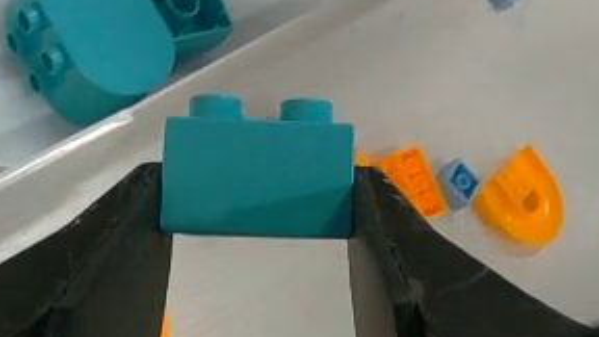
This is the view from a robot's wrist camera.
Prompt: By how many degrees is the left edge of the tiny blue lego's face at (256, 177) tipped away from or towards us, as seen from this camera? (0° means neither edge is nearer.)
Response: 1 degree towards.

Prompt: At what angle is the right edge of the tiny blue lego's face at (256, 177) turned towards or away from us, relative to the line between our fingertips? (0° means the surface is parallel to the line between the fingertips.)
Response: 5 degrees away.

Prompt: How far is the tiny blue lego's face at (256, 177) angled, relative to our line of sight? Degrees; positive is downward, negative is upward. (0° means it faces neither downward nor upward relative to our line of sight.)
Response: -1

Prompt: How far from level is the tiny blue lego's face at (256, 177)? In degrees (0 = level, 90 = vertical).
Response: 32 degrees.

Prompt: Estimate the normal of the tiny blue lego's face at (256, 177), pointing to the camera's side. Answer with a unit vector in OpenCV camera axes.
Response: x=0.07, y=-0.03, z=-1.00

